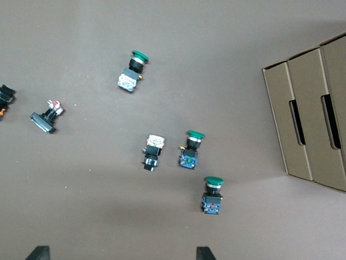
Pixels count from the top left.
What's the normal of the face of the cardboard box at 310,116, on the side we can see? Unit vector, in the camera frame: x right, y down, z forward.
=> (-0.95, 0.27, -0.15)
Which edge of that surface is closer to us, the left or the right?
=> The right edge
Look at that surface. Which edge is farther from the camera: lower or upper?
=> The lower edge
